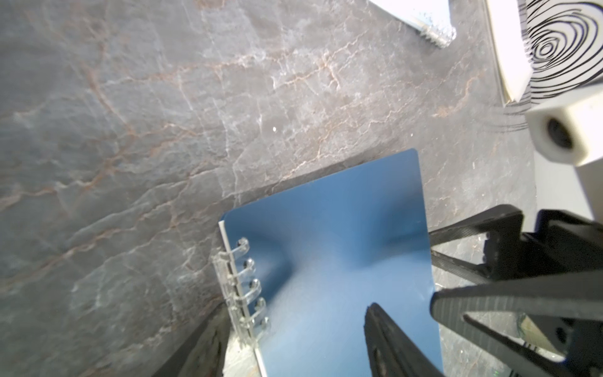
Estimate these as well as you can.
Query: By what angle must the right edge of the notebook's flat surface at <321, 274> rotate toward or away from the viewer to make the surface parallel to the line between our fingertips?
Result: Turn it 31° toward the viewer
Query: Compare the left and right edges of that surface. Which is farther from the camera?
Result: Right
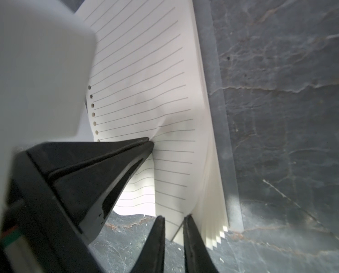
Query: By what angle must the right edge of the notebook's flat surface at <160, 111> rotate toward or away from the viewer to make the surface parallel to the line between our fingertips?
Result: Turn it 30° away from the viewer
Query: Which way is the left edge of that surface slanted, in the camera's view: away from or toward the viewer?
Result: Away
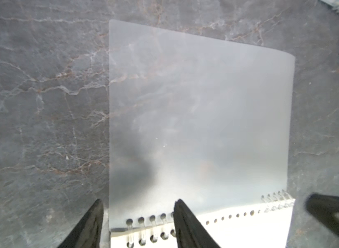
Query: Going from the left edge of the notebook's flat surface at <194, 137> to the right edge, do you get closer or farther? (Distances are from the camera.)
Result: Farther
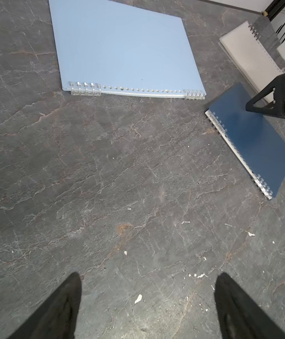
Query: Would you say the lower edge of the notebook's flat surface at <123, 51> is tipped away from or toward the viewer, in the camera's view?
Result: Toward
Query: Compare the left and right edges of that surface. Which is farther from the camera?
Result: Right
